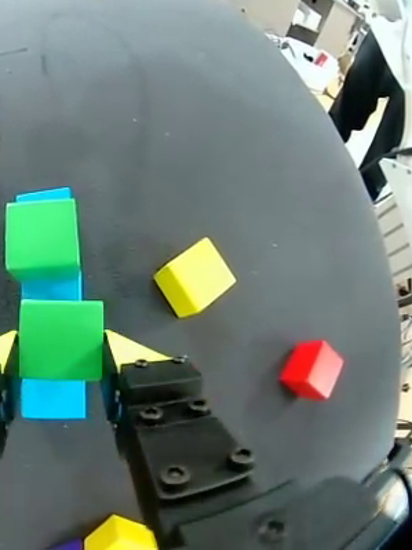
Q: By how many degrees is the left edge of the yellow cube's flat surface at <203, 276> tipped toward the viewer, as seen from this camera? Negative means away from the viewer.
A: 25
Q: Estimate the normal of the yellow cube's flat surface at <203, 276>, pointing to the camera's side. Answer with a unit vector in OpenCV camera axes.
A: (0.42, -0.24, -0.87)
